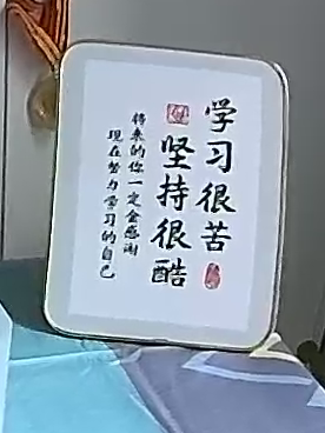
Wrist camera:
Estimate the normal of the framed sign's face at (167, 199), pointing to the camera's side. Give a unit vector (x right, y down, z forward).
x=0.13, y=-0.06, z=-0.99
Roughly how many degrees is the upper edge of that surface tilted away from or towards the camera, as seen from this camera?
5 deg away from the camera.
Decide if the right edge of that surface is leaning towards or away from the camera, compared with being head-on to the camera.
Away from the camera.
